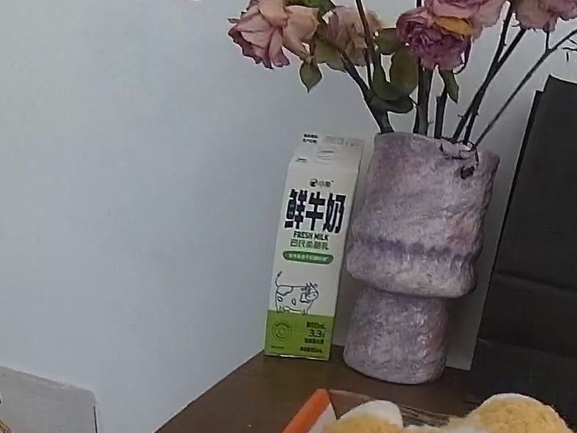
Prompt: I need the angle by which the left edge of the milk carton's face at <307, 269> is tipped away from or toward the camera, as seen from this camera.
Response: Away by 6 deg.

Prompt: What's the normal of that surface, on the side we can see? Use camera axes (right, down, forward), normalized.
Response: (-0.14, 0.05, -0.99)

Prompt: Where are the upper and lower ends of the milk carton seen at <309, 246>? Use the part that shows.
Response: <330, 135> and <295, 358>

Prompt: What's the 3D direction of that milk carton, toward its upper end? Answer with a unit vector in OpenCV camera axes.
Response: (0.13, -0.99, -0.06)

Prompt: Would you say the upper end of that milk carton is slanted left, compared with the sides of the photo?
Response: No.

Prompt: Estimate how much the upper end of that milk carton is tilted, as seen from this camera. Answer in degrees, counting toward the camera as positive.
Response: 7

